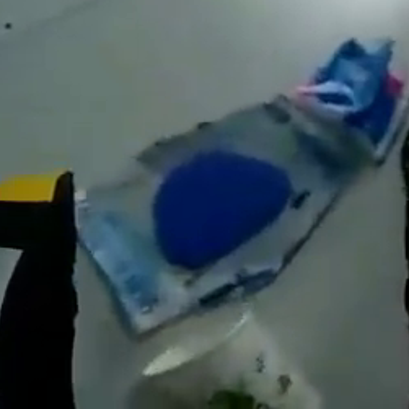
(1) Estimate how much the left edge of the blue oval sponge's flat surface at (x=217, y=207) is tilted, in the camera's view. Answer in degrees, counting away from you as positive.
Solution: -10
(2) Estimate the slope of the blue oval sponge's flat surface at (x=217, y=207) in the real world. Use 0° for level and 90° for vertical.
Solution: 1 degree.
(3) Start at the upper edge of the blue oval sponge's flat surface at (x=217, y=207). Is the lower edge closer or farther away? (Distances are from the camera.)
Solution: Closer.
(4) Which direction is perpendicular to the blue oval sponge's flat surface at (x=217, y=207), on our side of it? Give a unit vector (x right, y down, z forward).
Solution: [0.13, -0.33, -0.94]
